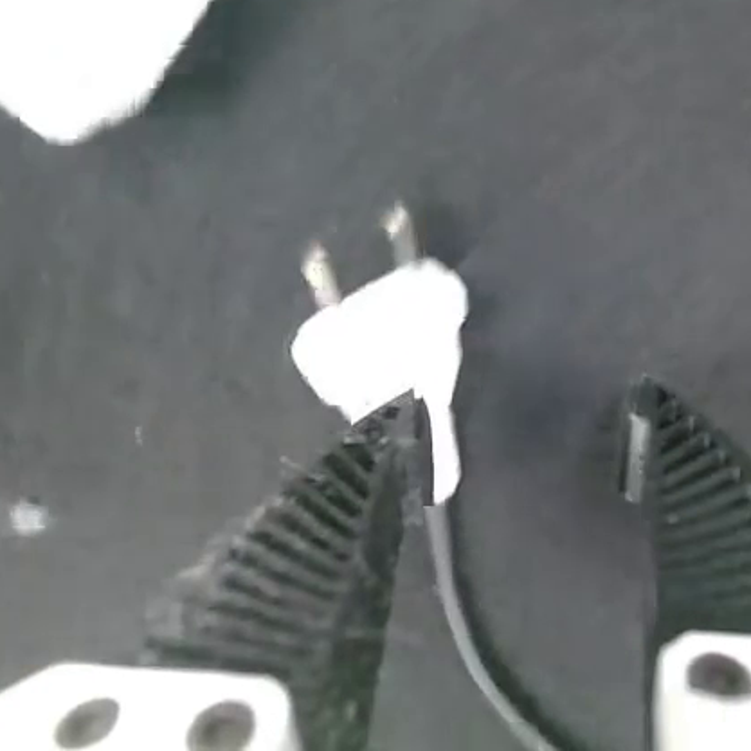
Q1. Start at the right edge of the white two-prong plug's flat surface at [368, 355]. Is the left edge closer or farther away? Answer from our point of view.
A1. farther away

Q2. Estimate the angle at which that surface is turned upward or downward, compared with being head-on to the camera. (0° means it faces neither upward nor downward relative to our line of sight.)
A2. downward by 29°

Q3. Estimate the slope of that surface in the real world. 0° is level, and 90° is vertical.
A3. 4°

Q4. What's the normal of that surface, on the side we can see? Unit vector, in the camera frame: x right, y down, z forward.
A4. x=-0.17, y=0.50, z=-0.85

